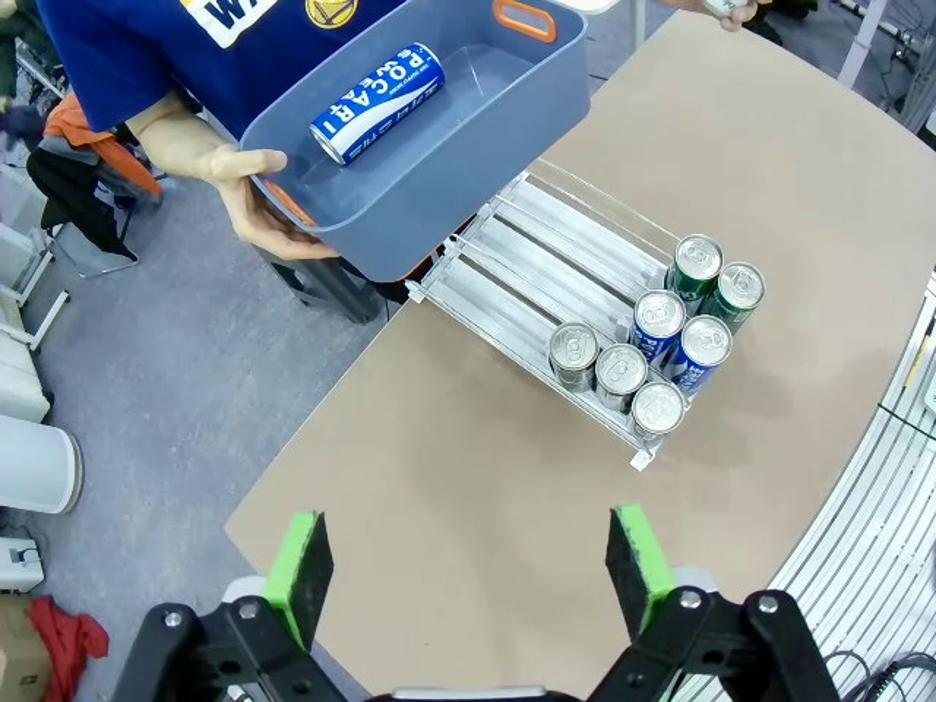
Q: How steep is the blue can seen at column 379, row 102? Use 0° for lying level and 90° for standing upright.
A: 2°
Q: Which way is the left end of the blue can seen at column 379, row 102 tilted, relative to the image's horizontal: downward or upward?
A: down
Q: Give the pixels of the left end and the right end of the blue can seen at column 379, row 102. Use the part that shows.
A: column 325, row 149 and column 436, row 57
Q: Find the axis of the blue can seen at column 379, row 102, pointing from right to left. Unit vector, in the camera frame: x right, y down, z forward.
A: (-0.73, 0.68, 0.00)
